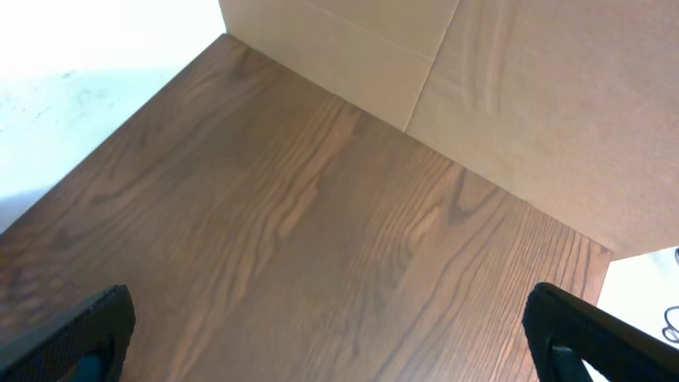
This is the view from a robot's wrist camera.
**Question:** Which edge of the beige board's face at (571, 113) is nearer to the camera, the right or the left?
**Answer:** right

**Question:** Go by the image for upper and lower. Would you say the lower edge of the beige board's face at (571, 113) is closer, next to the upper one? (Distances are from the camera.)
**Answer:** no

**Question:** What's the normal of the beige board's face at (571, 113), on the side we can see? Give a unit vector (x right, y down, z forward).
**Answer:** [-0.54, 0.77, -0.35]

